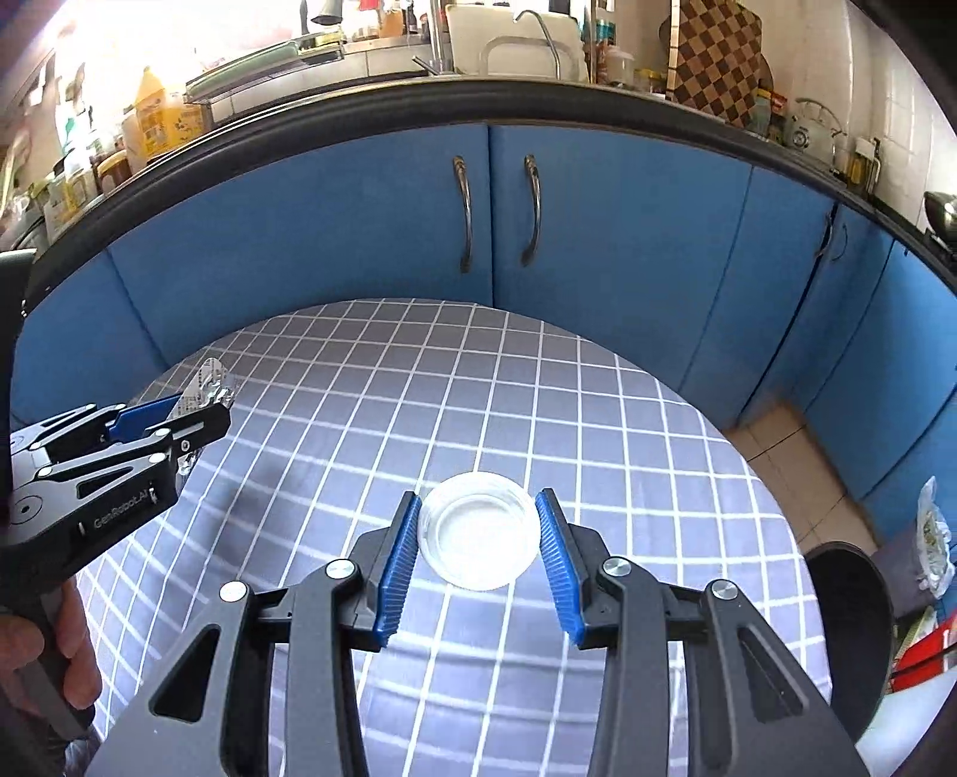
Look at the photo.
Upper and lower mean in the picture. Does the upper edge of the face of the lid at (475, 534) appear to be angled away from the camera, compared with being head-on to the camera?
Yes.
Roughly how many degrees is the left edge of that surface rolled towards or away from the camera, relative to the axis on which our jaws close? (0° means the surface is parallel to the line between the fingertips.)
3° away.
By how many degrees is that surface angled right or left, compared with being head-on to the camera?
3° left.
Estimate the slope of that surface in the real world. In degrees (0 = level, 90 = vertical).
8°.
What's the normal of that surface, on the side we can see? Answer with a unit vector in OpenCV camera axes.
(-0.04, -0.58, -0.81)
